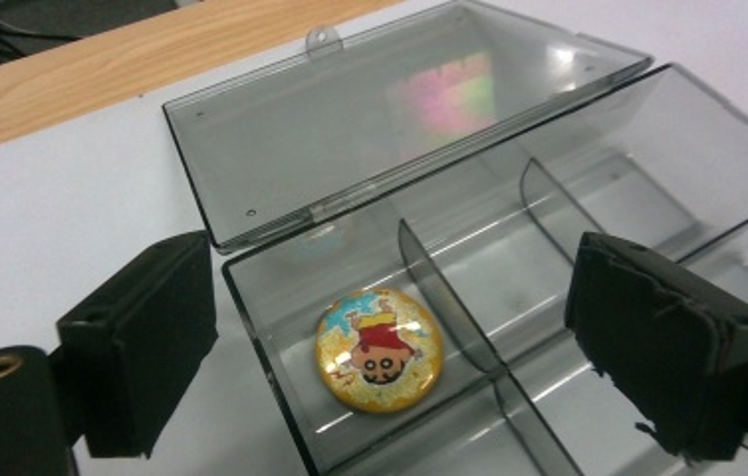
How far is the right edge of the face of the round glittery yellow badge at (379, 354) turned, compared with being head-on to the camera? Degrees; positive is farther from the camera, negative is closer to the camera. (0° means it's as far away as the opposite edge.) 0
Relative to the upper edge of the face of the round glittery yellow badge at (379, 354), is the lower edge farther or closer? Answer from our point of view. Closer.
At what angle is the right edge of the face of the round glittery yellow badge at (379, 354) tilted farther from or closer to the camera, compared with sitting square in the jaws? 4 deg closer to the camera.
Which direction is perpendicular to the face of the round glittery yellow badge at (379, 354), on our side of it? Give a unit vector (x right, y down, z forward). [-0.02, -0.52, -0.86]
